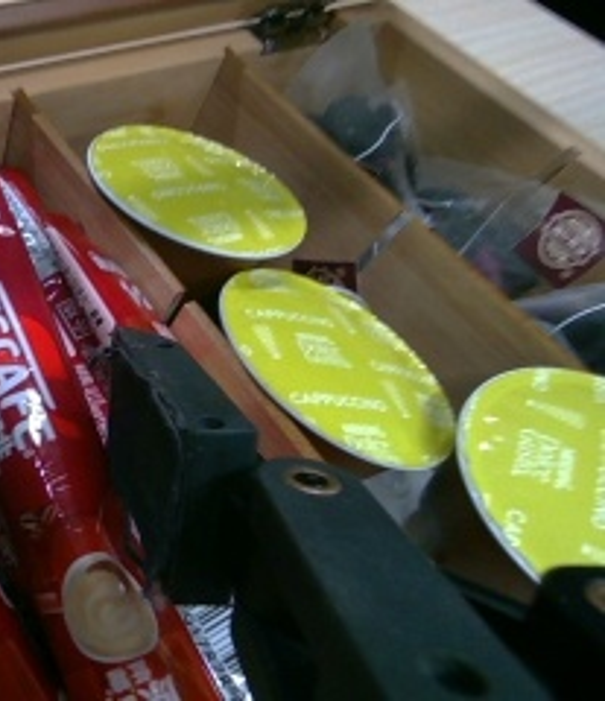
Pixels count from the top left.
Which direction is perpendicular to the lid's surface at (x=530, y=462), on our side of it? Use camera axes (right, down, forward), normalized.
(0.32, -0.61, -0.73)
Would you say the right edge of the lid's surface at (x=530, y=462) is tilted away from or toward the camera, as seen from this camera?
away from the camera
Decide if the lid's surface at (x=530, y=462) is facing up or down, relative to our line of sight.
up
